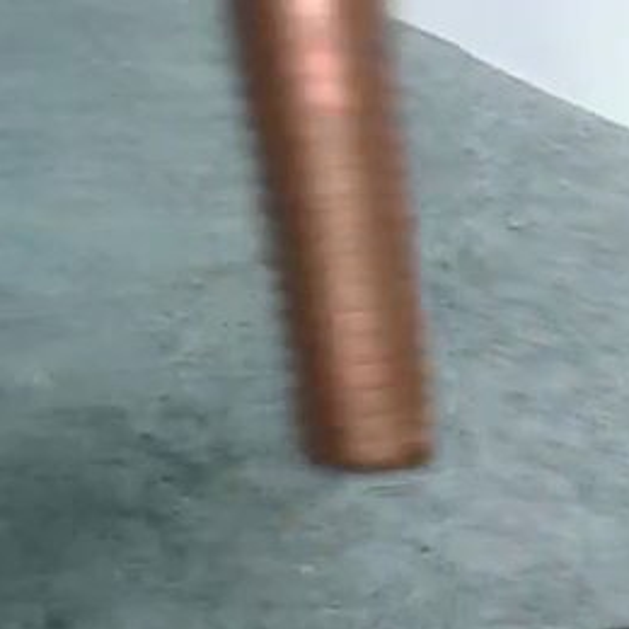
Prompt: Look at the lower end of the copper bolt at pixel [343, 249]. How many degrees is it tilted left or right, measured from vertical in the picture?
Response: 8° right

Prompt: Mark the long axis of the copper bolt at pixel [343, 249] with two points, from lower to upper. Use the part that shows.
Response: [373, 470] and [310, 0]

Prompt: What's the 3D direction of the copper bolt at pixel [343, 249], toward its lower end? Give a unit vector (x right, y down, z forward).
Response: x=0.10, y=0.99, z=0.04

